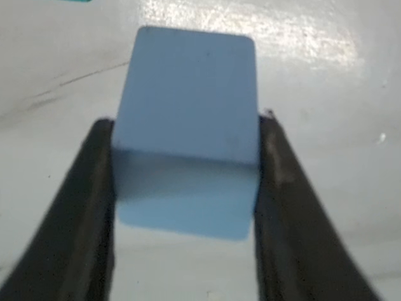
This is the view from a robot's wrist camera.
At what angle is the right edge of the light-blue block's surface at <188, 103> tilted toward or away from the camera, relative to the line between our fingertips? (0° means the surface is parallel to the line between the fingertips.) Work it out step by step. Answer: Normal (right, down, forward): x=0.05, y=-0.50, z=-0.86
Line between the fingertips: x=1.00, y=-0.02, z=0.04
Result: away from the camera by 1°
